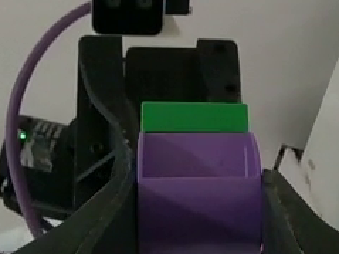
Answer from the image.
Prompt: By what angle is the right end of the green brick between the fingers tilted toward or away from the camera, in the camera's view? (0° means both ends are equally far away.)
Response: 0°.

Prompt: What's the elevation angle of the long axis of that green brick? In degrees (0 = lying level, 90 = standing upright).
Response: 75°.

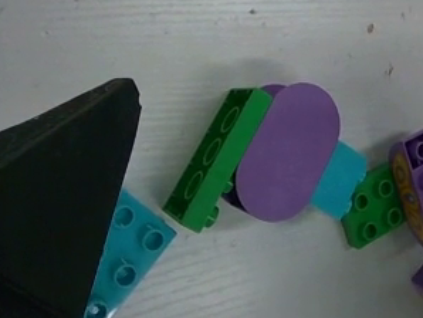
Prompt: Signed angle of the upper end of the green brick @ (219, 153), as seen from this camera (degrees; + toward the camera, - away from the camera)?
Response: -6

